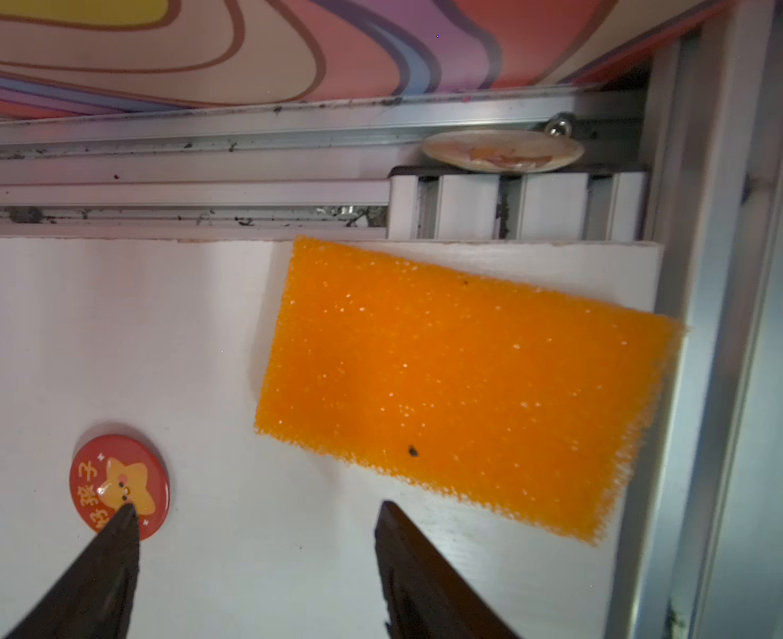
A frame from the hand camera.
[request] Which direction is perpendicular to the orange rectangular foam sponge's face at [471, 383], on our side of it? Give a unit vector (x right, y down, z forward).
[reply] x=0.15, y=0.10, z=-0.98
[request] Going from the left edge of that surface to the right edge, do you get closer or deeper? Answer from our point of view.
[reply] Deeper.
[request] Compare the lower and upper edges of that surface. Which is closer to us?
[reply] Upper.
